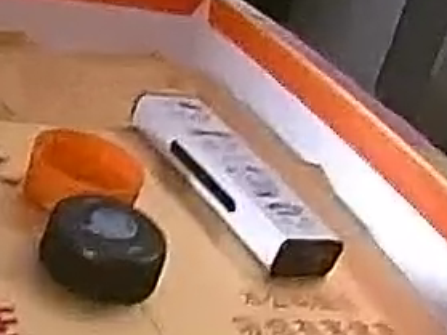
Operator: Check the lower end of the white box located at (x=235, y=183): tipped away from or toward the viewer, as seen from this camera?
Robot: toward
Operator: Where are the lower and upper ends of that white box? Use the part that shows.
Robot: (x=322, y=278) and (x=144, y=92)
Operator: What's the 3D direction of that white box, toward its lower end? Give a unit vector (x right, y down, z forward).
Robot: x=0.54, y=0.56, z=-0.62
